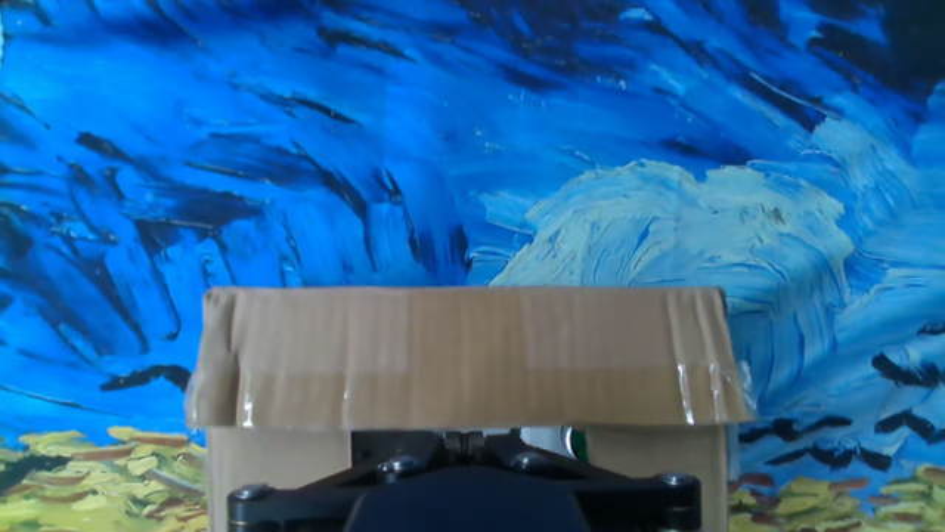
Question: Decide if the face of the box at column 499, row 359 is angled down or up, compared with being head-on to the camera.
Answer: up

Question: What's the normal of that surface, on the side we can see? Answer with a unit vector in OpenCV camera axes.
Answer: x=-0.01, y=-0.45, z=-0.89

